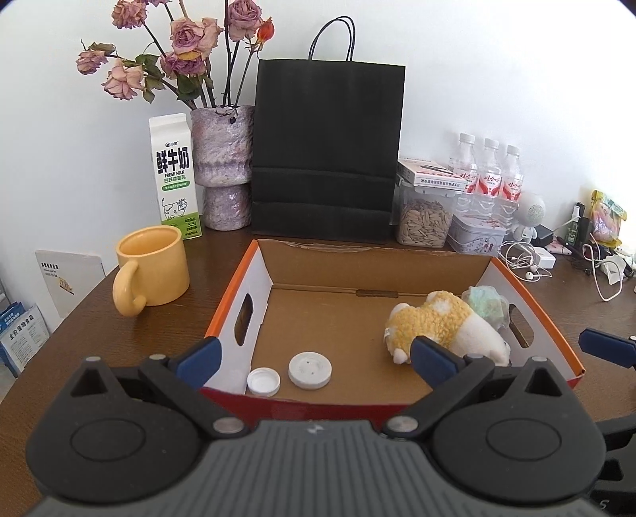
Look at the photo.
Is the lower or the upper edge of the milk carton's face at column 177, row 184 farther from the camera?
the lower edge
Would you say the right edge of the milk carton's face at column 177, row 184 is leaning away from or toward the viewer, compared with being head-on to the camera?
away from the viewer
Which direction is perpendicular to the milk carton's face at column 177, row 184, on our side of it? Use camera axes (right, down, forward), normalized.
(0.56, 0.40, -0.73)
